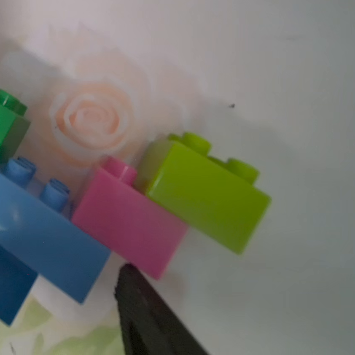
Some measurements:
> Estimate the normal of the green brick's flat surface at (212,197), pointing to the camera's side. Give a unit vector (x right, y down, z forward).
[0.33, 0.17, -0.93]
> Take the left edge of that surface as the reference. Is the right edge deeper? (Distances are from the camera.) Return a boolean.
true
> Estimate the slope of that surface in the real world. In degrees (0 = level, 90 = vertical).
4°
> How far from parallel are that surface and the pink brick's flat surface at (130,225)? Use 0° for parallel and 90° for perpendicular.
2°
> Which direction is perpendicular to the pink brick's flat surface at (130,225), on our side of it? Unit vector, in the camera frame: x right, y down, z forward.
[0.37, 0.18, -0.91]
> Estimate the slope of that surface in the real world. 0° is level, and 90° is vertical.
6°
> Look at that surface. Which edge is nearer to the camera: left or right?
the left edge
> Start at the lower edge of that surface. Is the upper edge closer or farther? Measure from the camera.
closer
